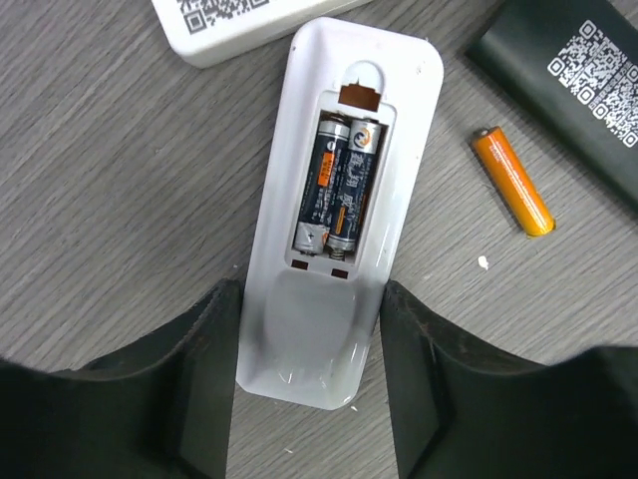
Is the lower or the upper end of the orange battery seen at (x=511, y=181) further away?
lower

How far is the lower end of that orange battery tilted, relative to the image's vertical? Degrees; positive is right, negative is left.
31

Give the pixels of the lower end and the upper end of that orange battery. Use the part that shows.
(x=543, y=235) and (x=480, y=129)

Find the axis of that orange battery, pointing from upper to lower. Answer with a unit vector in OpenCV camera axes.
[0.58, 0.80, 0.15]

